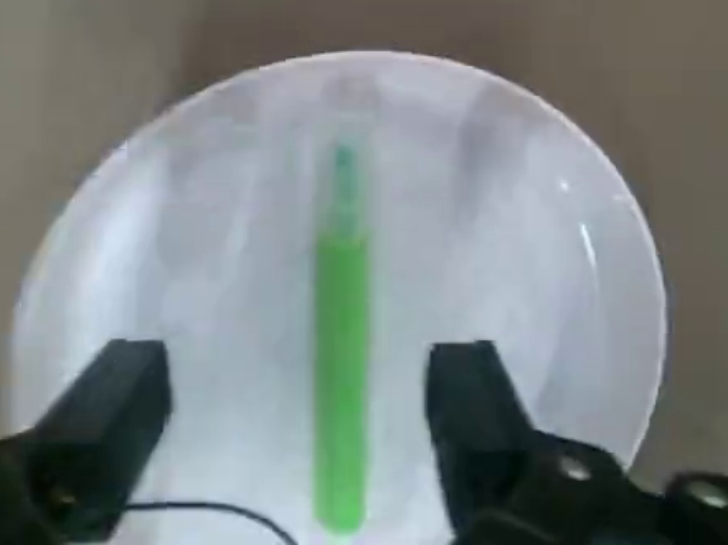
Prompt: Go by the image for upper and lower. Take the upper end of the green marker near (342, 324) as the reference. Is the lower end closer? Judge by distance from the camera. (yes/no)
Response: No

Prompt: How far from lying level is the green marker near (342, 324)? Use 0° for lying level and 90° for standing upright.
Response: 0°

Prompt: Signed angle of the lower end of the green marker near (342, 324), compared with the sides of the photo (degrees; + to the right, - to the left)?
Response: 0

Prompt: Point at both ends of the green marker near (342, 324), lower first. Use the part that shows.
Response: (340, 532) and (343, 142)

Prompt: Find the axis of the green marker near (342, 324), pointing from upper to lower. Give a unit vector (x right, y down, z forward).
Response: (-0.02, 0.93, 0.37)

